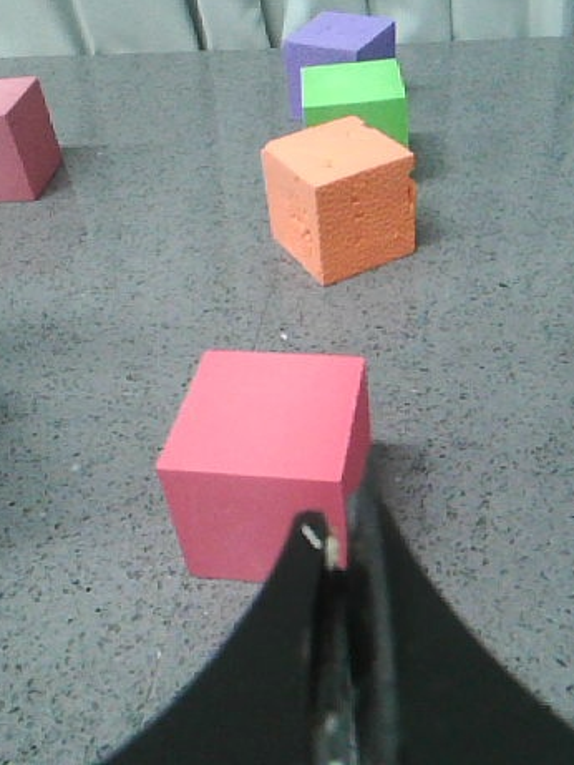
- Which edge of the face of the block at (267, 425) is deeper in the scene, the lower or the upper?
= The upper edge
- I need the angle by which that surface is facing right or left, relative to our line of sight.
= 10° left
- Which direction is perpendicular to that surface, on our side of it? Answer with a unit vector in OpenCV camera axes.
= [-0.11, -0.74, -0.67]
